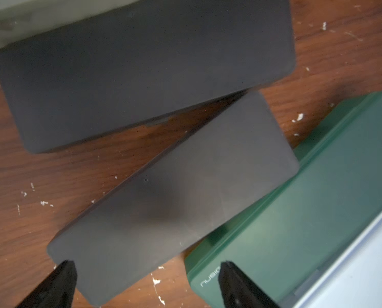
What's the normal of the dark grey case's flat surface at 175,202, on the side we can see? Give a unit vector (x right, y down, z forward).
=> x=0.22, y=0.11, z=-0.97
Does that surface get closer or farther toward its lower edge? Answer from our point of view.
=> farther
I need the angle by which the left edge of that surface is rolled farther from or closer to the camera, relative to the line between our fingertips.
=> 1 deg farther
